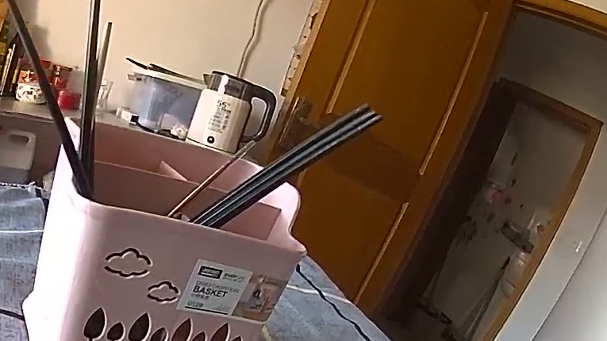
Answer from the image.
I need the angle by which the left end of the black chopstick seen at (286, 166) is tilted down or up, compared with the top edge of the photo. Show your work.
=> Ends: left (199, 229); right (374, 108)
Result: 35° down.
